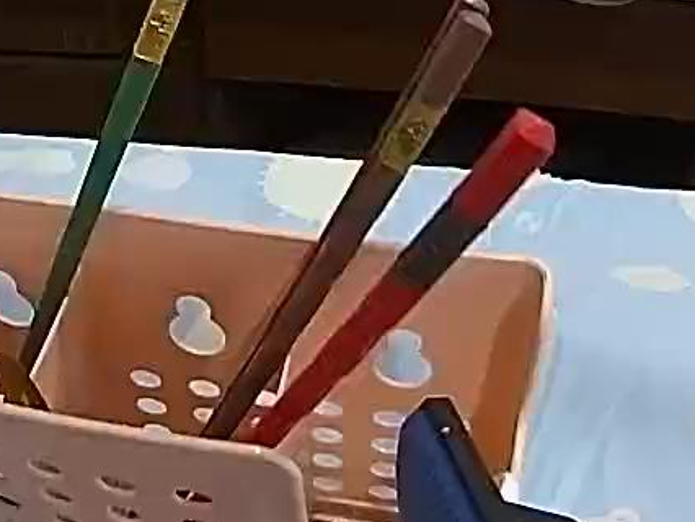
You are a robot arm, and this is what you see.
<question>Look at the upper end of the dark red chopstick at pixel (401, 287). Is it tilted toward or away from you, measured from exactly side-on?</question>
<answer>Toward.</answer>
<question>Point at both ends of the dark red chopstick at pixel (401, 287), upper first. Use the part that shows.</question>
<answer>(543, 119) and (253, 449)</answer>
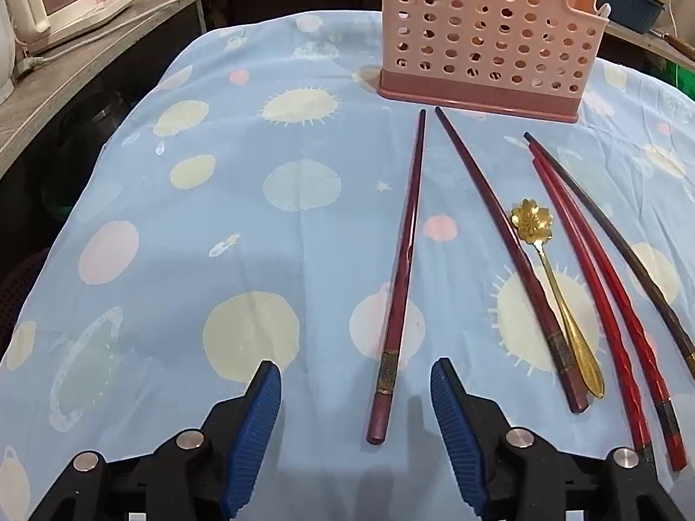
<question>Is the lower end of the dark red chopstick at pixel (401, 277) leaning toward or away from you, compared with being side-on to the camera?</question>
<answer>Toward.</answer>
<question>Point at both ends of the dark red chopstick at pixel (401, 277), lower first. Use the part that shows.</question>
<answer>(374, 444) and (422, 109)</answer>
